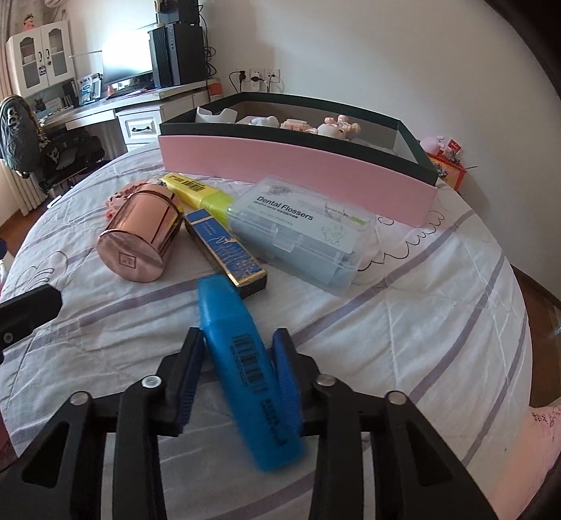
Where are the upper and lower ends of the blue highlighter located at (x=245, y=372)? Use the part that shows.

(x=211, y=275) and (x=282, y=466)

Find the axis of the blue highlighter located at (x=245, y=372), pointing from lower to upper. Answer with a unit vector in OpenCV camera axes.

(-0.42, -0.74, 0.53)

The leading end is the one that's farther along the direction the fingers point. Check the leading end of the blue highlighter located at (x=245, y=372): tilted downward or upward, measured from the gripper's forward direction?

up

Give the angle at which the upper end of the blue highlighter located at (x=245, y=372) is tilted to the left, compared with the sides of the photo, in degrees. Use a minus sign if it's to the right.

20

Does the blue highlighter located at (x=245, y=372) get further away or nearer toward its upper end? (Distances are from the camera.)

further away

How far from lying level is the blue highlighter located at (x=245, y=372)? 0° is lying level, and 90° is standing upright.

5 degrees

